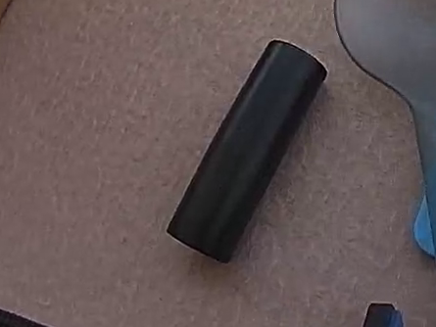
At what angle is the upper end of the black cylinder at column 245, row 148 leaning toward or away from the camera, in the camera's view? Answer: 7 degrees away
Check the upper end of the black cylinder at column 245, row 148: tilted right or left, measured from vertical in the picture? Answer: right
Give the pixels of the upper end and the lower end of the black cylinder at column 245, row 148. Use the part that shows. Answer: column 297, row 46 and column 197, row 252
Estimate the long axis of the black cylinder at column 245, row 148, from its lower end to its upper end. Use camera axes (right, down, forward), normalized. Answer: (0.44, -0.90, 0.08)
